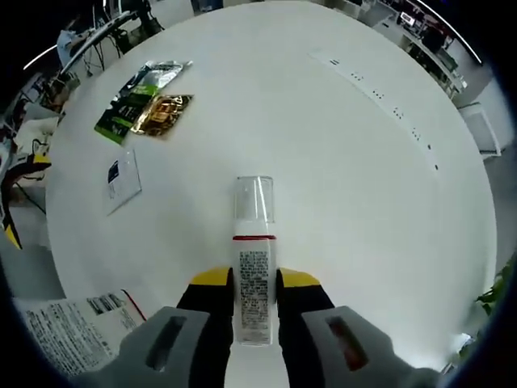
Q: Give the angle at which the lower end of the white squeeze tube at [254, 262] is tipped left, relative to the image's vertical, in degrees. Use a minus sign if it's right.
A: -1
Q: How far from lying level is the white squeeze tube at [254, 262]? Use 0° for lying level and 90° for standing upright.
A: 4 deg
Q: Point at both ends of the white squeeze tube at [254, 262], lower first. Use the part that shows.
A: [255, 345] and [253, 176]
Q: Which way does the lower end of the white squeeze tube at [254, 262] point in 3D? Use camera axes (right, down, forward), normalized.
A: [0.02, 0.95, -0.31]
